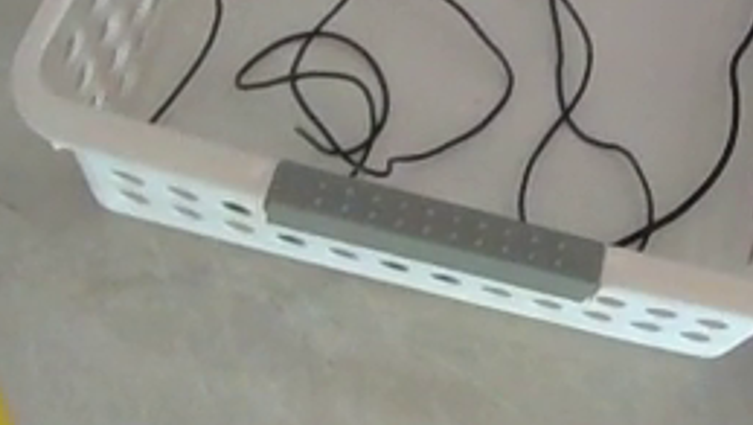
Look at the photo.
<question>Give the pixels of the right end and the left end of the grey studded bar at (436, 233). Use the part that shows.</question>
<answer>(602, 278) and (268, 187)</answer>
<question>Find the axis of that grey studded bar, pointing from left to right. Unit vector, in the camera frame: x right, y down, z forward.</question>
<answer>x=0.96, y=0.28, z=0.00</answer>
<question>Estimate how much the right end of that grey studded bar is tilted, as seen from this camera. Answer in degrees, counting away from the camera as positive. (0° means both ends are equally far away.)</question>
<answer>3</answer>
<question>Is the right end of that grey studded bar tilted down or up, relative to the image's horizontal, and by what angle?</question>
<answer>Down by 15°</answer>
